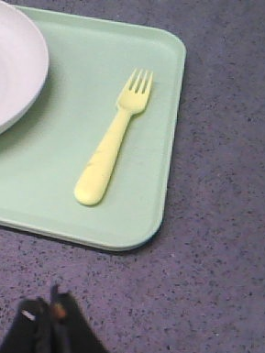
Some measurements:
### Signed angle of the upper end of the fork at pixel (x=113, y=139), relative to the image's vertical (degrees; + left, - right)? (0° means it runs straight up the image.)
-25

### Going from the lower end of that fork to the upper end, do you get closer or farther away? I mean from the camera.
Farther away

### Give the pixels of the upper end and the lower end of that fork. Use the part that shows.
(x=146, y=69) and (x=83, y=204)

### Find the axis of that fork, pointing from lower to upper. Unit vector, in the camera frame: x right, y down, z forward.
x=0.26, y=-0.67, z=0.69

